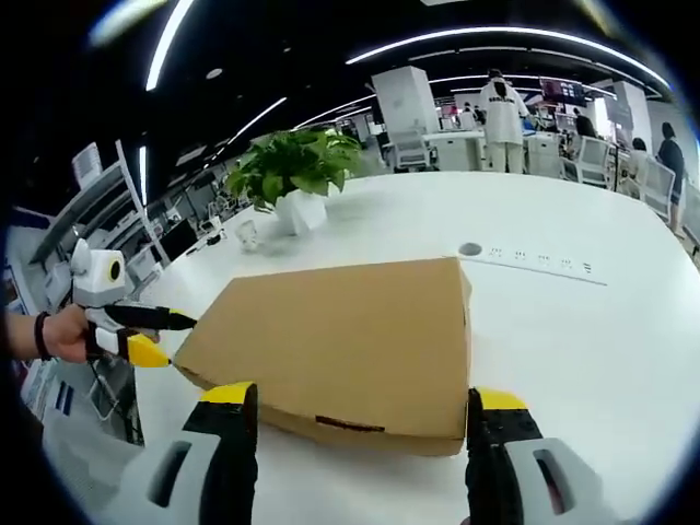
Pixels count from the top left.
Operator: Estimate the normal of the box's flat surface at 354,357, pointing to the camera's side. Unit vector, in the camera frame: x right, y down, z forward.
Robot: [-0.31, -0.81, -0.50]
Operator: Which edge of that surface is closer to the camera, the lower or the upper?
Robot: lower
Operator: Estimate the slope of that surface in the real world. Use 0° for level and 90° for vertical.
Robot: 1 degree
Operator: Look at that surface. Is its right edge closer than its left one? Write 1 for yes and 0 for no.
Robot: 1
